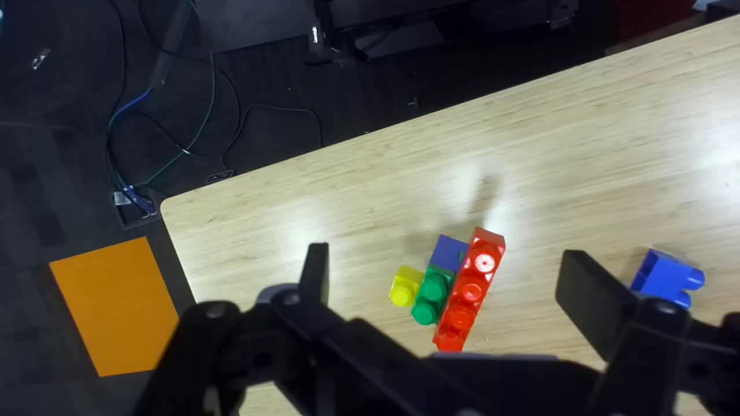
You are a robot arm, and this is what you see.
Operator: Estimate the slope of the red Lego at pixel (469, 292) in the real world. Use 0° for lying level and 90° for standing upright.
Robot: 0 degrees
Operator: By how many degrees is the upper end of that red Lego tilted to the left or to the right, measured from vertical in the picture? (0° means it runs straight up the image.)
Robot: 22 degrees right
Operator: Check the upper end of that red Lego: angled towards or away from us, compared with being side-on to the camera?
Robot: towards
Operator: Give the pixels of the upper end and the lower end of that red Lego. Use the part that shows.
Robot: (493, 232) and (444, 353)
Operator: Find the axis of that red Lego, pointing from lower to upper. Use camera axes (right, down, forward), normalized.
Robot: x=0.26, y=-0.91, z=-0.33
